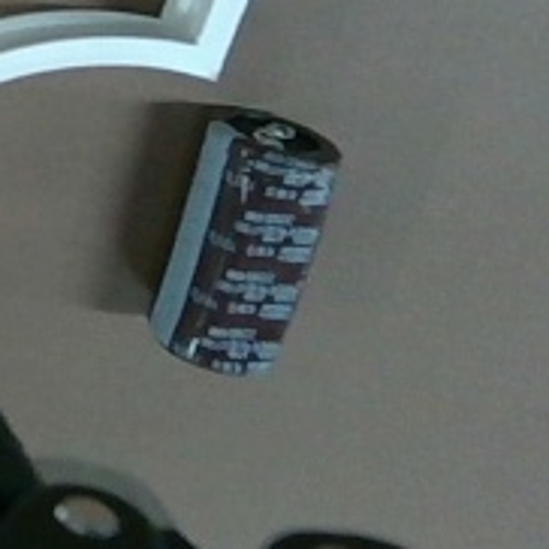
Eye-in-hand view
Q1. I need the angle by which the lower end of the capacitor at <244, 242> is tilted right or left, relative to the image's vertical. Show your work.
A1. Ends: lower <201, 366>; upper <286, 119>
Result: Left by 19 degrees

